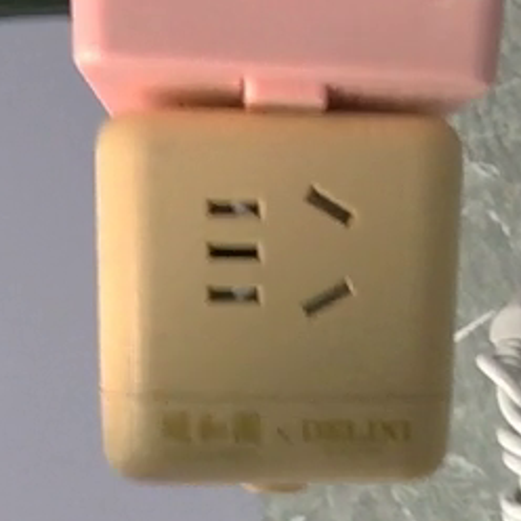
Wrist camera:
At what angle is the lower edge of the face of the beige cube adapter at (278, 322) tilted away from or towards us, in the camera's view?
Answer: away from us by 3°
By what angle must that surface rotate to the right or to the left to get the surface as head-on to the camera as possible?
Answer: turn it to the left by 3°
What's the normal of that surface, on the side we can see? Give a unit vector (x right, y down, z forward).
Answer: x=0.04, y=-0.01, z=-1.00
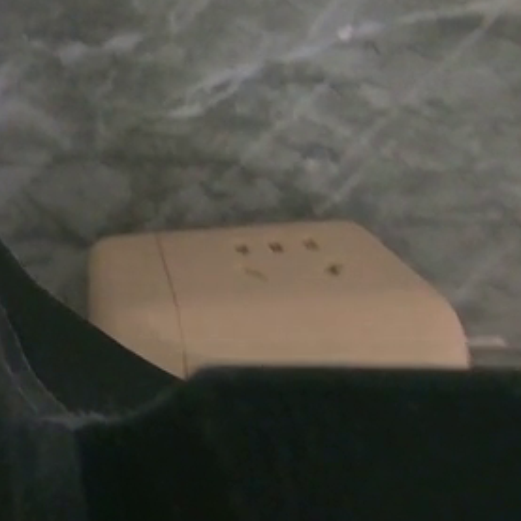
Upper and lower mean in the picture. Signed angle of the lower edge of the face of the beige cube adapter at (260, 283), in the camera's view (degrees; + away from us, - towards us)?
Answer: -69
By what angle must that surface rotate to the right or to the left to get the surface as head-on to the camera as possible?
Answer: turn it to the right by 6°
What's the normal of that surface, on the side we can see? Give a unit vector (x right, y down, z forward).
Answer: x=-0.04, y=-0.94, z=-0.33
